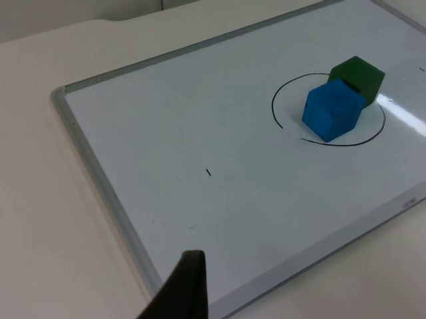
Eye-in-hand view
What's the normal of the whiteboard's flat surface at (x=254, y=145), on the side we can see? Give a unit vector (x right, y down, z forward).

x=0.00, y=-0.66, z=-0.75

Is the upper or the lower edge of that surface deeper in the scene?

the upper edge

